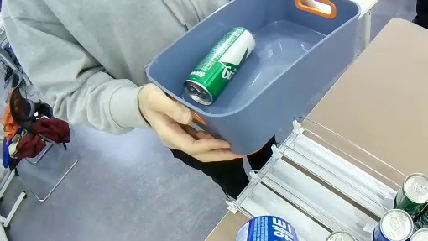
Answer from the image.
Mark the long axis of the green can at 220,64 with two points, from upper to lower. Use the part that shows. 247,30 and 193,100
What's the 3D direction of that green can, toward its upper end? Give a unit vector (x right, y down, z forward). (0.51, -0.79, 0.34)
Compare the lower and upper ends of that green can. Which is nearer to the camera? Lower
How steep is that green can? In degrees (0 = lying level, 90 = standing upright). 1 degree
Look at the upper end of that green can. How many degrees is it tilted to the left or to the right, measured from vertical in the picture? 38 degrees right
